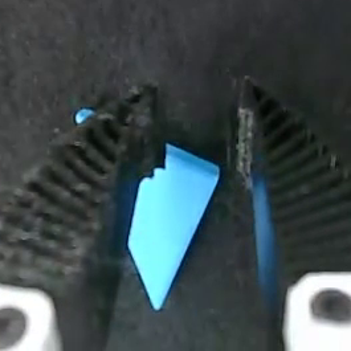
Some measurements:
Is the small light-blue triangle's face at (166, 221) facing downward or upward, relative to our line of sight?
downward
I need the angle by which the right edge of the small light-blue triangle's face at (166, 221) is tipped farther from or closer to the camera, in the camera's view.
closer to the camera by 10°
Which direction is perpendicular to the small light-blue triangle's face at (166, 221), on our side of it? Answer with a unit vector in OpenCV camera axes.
x=-0.15, y=0.32, z=-0.94
